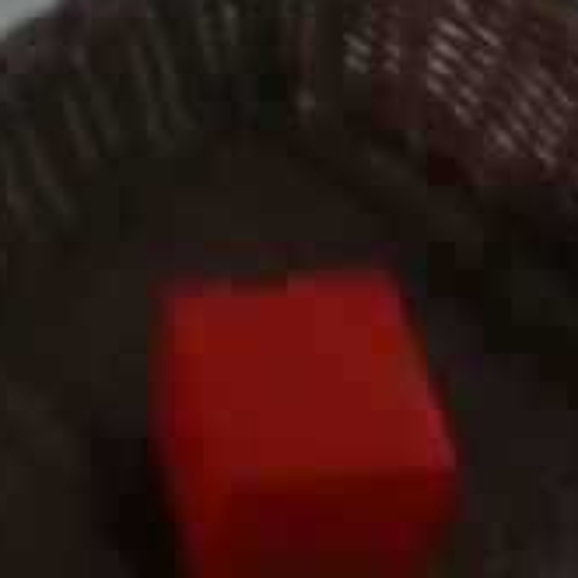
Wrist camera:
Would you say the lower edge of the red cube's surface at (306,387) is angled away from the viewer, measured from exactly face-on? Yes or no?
No
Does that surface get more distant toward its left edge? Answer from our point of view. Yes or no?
No
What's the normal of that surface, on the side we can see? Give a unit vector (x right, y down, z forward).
(0.12, -0.63, -0.77)
